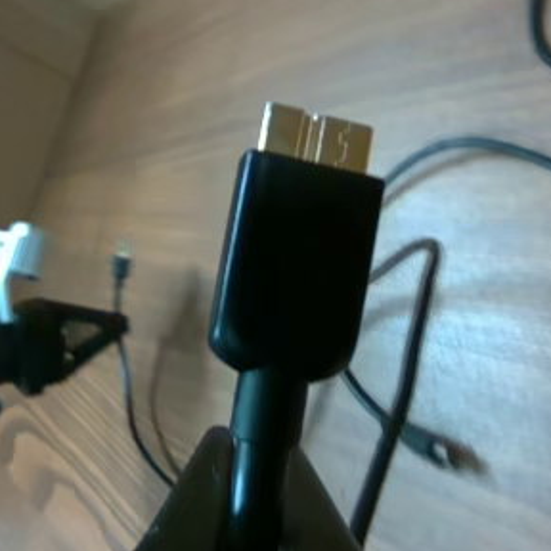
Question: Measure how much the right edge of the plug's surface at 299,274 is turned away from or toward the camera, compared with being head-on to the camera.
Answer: 11 deg away

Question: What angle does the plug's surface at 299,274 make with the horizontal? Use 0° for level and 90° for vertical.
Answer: 58 deg

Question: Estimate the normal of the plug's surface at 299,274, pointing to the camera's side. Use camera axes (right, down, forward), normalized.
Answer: [0.15, -0.02, -0.99]

